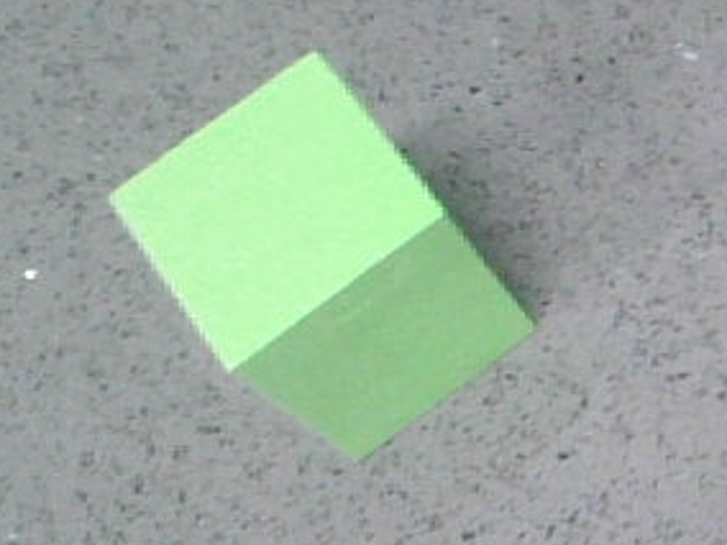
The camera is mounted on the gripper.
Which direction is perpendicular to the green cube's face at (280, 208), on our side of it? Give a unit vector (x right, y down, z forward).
(-0.43, -0.43, -0.79)

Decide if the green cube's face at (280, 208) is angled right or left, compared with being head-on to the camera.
Left.

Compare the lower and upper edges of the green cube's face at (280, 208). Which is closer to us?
Lower.

